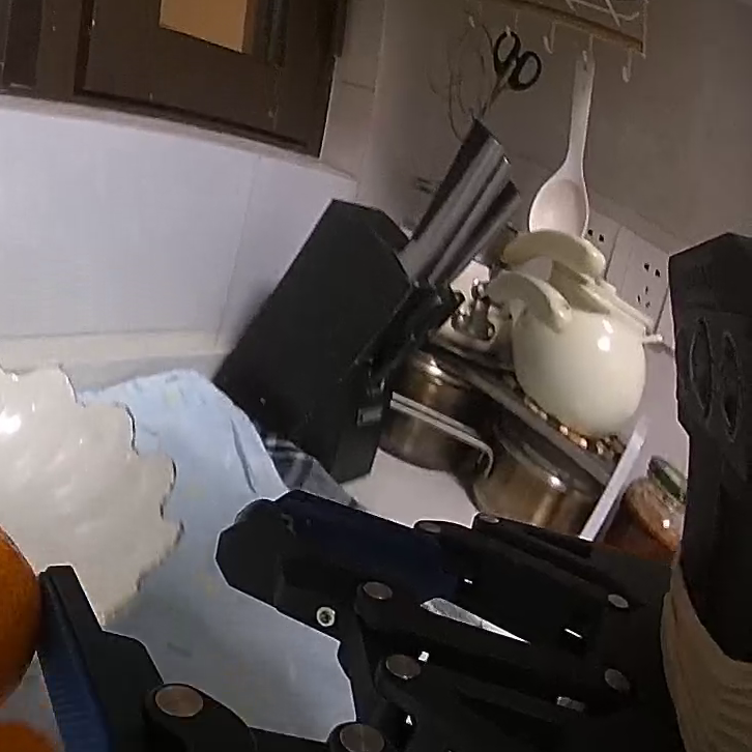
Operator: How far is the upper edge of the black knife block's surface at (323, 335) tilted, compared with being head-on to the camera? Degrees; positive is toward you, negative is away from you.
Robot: 3
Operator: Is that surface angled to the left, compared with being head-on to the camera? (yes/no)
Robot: yes
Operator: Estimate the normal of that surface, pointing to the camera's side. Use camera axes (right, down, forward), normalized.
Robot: (-0.50, 0.08, -0.86)
